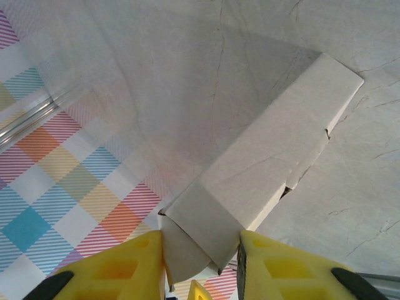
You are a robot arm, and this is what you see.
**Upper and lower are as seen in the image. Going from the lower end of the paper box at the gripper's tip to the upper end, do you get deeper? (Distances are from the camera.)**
yep

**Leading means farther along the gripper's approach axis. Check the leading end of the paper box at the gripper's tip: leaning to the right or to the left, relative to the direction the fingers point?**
to the right

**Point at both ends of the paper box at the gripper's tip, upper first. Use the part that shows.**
(348, 69) and (161, 274)

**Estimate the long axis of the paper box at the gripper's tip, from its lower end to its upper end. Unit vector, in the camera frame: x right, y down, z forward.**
(0.68, -0.63, 0.38)

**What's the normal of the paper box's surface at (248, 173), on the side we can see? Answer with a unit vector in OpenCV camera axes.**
(0.06, -0.47, -0.88)

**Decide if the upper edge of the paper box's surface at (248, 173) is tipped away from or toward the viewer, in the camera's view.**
away from the viewer

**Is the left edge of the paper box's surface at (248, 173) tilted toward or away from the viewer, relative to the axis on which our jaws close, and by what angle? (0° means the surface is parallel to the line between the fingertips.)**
toward the viewer by 4 degrees

